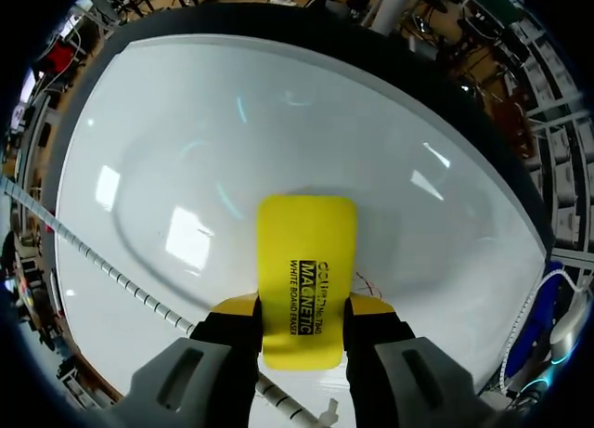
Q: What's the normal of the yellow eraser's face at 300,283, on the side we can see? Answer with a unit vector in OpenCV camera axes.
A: (0.01, -0.02, -1.00)
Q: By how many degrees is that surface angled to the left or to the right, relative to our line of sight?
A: 2° to the right
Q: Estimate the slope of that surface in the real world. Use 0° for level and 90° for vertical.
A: 3°
